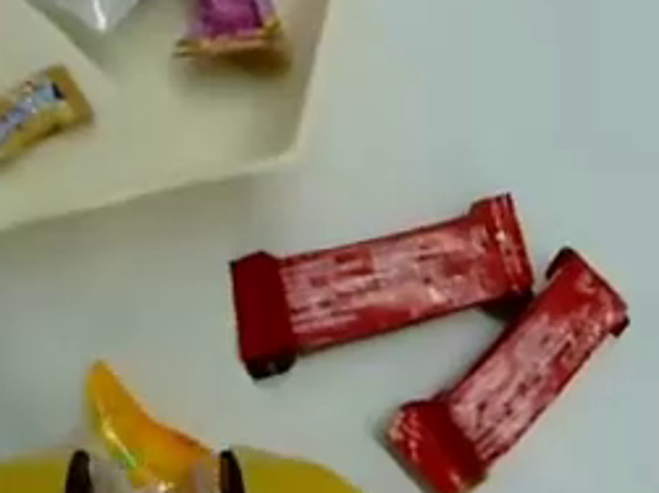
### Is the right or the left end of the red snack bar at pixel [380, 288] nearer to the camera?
The left end.

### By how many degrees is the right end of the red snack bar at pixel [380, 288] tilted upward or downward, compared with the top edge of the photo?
16 degrees upward.

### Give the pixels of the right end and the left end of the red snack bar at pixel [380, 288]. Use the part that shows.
[525, 244] and [233, 326]

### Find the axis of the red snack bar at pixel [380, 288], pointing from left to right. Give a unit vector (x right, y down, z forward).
(0.95, -0.23, 0.21)

